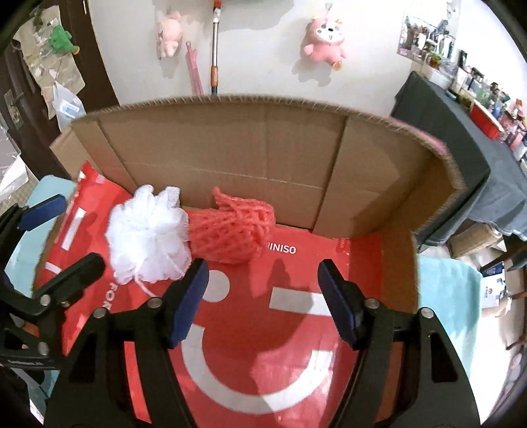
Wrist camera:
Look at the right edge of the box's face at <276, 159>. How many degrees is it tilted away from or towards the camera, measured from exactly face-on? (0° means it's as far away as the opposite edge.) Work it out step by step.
Normal (right, down, forward): x=-0.22, y=0.82, z=-0.53
Result: towards by 14 degrees
